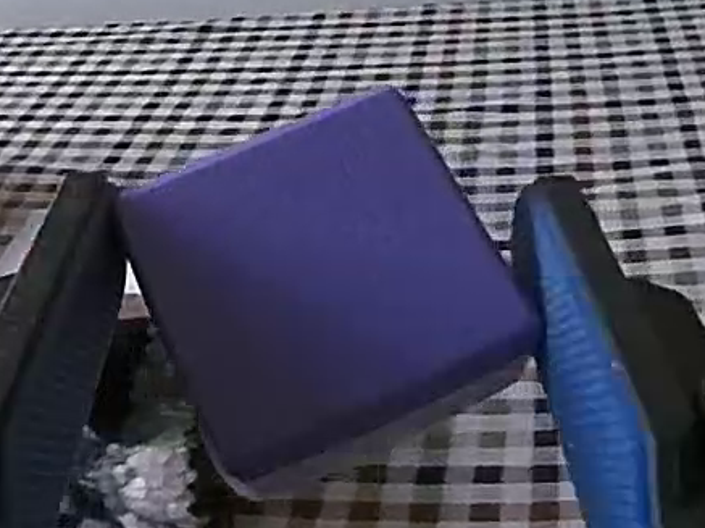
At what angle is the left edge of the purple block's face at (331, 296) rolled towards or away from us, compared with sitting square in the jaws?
Away from us by 5°.
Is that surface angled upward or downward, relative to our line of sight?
Upward.
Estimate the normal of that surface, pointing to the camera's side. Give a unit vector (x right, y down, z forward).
[-0.04, -0.32, -0.95]
